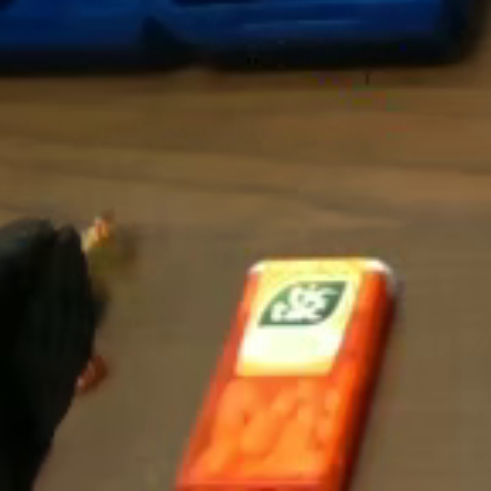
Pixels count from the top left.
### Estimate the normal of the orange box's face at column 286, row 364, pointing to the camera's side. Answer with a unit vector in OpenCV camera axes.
[-0.28, -0.65, -0.71]

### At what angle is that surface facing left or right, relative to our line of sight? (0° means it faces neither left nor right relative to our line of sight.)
Left by 19 degrees.

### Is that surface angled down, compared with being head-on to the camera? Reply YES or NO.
NO

